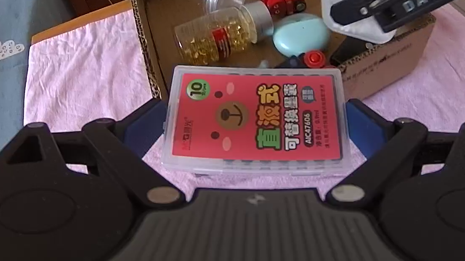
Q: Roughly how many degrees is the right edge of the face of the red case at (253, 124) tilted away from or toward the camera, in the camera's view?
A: Toward the camera by 1°
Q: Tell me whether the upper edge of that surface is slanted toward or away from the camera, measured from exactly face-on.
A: Away from the camera
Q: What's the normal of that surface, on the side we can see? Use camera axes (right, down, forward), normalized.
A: (-0.08, -0.31, -0.95)
